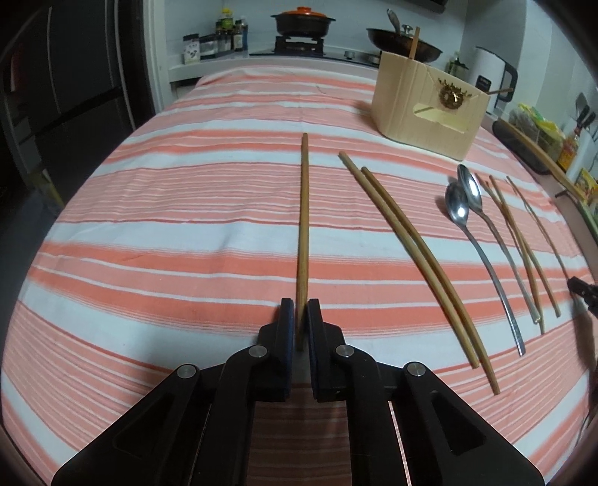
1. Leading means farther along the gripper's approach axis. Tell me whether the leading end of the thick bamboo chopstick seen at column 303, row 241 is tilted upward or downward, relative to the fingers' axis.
Up.
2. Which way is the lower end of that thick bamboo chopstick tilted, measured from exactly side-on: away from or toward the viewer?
Toward.
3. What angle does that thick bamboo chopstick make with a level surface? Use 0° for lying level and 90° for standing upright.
0 deg.
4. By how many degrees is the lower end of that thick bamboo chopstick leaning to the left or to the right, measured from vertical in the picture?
1 deg left.
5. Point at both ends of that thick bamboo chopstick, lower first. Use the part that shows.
column 300, row 350 and column 305, row 133
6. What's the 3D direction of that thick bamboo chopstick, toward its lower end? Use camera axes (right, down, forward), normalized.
(-0.03, 0.78, -0.62)
